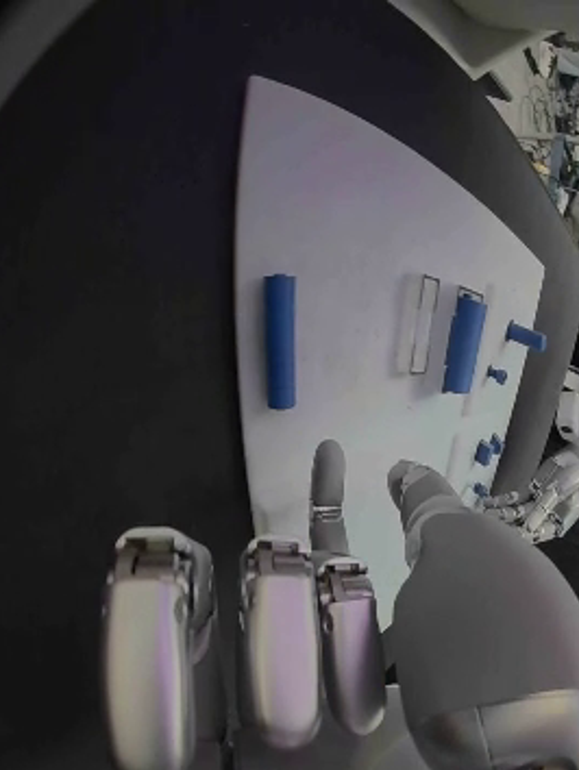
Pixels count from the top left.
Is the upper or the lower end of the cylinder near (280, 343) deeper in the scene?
Lower
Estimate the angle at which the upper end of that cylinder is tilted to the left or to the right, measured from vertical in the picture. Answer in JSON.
{"direction": "left", "degrees": 1}
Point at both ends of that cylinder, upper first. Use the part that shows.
(280, 275) and (281, 410)
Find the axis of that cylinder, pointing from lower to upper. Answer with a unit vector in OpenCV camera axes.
x=-0.03, y=-0.96, z=-0.28
